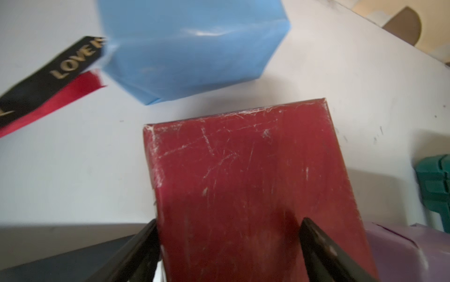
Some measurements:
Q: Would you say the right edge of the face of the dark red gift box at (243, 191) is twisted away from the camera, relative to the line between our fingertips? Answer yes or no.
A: Yes
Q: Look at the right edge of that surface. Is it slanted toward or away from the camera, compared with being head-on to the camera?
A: Away
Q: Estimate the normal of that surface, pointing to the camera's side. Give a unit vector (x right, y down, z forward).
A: x=0.23, y=-0.11, z=-0.97
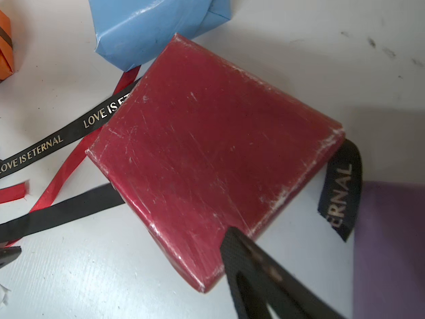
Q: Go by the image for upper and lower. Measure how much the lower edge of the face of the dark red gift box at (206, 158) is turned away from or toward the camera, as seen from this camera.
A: 7 degrees toward
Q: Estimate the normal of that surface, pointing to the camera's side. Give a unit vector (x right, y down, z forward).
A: x=-0.02, y=-0.12, z=-0.99
